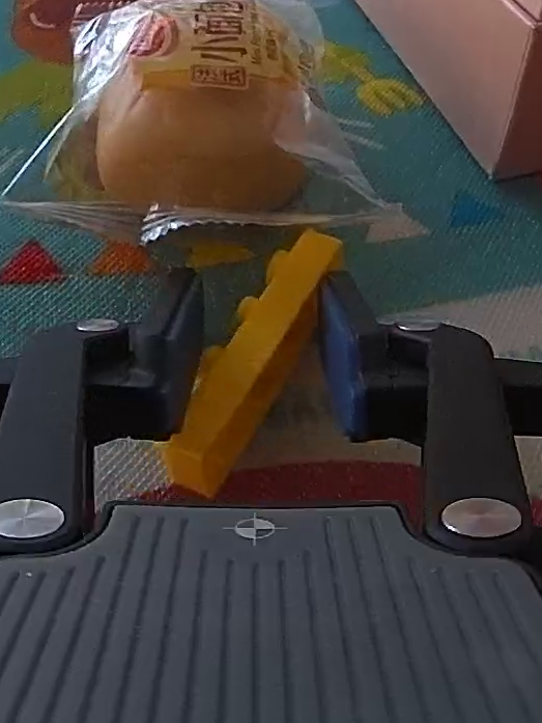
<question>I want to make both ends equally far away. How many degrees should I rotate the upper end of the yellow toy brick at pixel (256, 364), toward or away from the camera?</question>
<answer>Turn it toward the camera by 27 deg</answer>
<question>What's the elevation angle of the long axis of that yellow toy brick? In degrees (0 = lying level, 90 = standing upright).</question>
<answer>8 deg</answer>
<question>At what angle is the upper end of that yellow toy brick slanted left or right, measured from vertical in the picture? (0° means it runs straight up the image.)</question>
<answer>Right by 28 deg</answer>
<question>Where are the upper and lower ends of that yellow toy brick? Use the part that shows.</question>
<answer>(322, 233) and (186, 493)</answer>
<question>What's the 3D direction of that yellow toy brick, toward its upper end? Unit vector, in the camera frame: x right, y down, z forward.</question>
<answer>(0.40, -0.80, 0.45)</answer>
